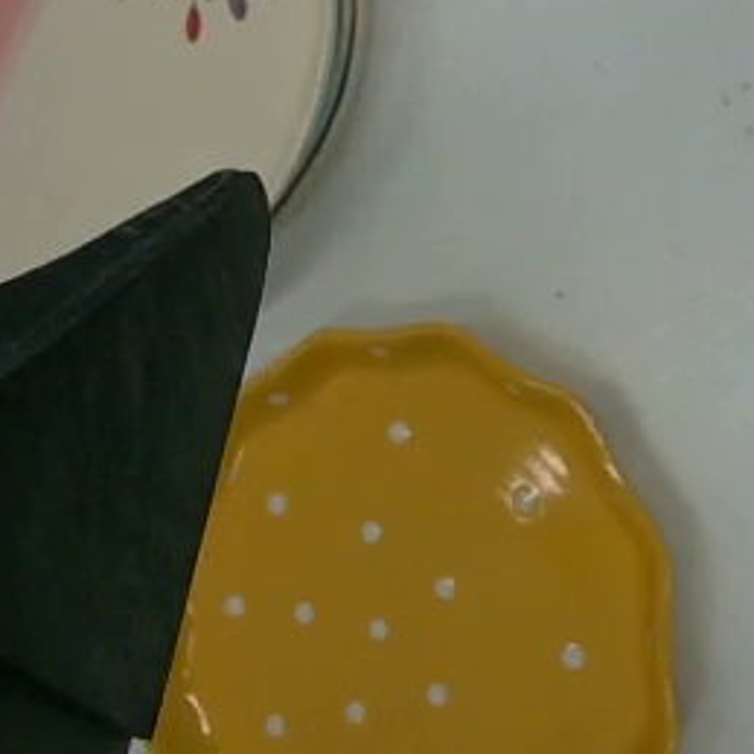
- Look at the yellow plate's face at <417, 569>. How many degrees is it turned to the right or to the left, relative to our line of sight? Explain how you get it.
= Normal (right, down, forward): x=-0.46, y=0.03, z=-0.89
Result: 26 degrees left
